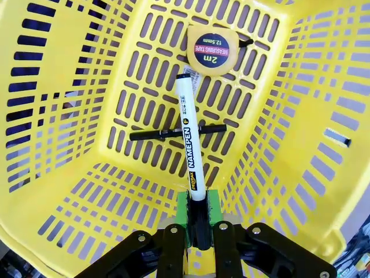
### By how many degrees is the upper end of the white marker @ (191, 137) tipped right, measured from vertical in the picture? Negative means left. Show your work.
Ends: upper (183, 74); lower (198, 200)
Result: -7

